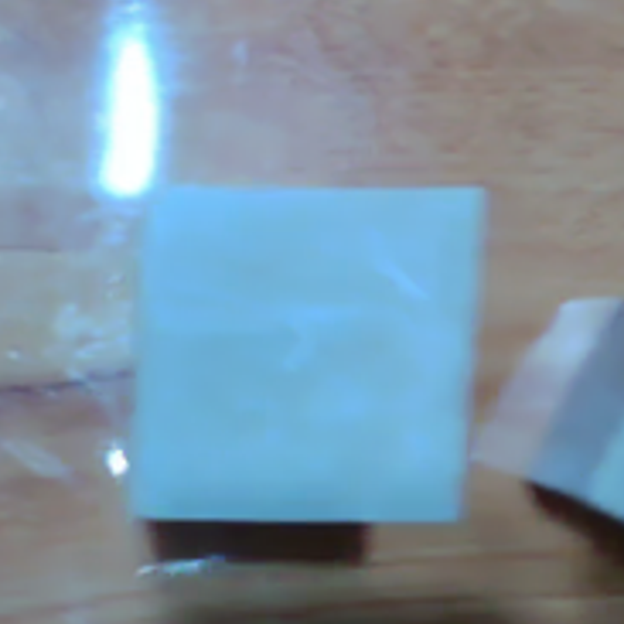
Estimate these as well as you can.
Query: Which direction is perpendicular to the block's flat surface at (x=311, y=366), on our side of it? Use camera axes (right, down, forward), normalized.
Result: x=0.09, y=0.01, z=-1.00
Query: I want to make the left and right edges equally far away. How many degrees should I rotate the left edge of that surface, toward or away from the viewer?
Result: Turn it away from the viewer by 5°
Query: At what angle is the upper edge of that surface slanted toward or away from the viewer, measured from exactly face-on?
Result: Toward the viewer by 3°
